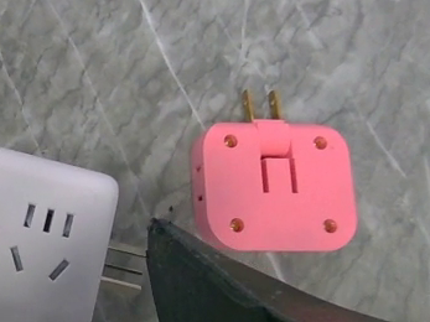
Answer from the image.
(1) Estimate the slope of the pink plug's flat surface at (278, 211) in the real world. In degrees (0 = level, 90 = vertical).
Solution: 1 deg
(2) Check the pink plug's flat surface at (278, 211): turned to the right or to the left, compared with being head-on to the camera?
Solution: to the right
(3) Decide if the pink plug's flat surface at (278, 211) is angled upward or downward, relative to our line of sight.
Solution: upward
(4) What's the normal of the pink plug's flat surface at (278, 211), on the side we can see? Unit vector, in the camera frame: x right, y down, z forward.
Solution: [0.38, -0.23, -0.90]
